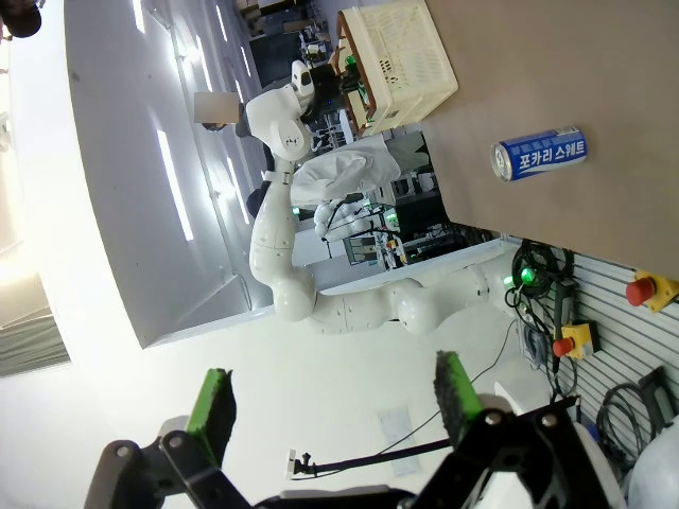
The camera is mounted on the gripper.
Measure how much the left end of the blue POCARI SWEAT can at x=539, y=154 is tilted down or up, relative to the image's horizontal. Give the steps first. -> Ends: left x=492, y=167; right x=586, y=141
Result: 15° down
